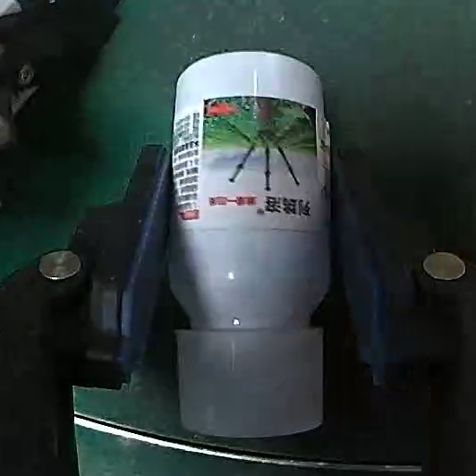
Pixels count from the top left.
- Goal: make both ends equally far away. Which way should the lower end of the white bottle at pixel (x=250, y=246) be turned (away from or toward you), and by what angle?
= Turn it 2 degrees away from me.
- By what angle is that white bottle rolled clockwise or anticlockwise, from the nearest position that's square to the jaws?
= 1 degree anticlockwise.
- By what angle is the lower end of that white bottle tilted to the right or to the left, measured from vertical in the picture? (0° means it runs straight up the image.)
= 1 degree to the right.
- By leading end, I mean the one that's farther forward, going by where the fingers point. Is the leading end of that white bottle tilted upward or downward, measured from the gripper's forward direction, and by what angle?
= 52 degrees upward.
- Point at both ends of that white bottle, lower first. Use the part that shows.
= (x=252, y=437) and (x=248, y=52)
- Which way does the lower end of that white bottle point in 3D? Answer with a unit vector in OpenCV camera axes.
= (0.00, 1.00, -0.04)
